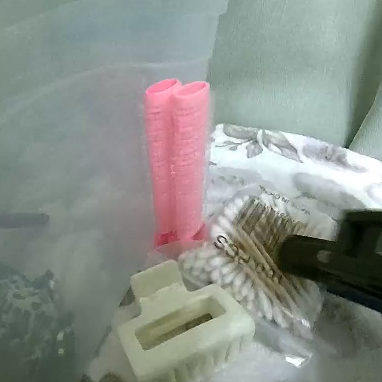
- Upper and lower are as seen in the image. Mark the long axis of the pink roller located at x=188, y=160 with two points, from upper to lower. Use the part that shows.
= x=191, y=81 and x=188, y=240
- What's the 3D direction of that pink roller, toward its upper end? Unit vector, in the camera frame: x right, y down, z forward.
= [0.00, -0.76, -0.65]
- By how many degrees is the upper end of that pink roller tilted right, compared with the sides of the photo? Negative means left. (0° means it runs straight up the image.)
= 1
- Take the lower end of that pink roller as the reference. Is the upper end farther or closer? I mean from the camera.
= Closer.
